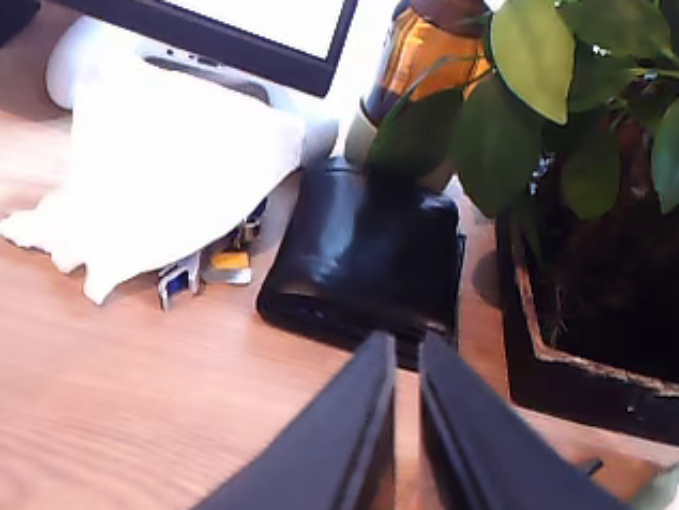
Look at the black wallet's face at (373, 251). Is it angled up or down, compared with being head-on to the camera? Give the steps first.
Normal (right, down, forward): [0.27, -0.69, -0.67]
Result: up

